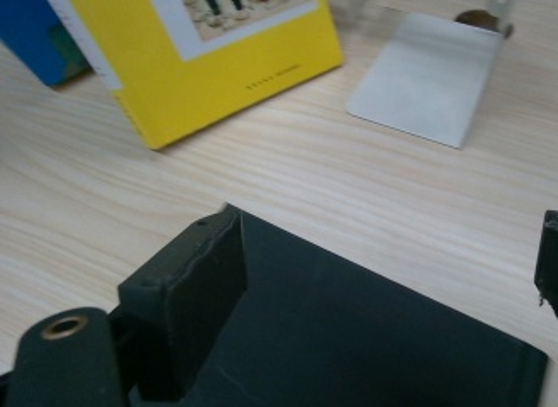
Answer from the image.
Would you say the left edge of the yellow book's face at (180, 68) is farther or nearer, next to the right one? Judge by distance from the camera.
Nearer

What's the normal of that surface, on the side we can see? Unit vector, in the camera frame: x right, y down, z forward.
(0.43, 0.35, -0.83)

